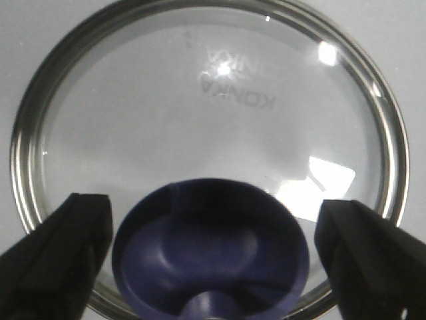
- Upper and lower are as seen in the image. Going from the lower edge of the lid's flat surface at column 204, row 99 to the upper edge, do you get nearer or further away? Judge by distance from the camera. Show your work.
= Normal (right, down, forward): (0.01, 0.32, -0.95)
Result: nearer
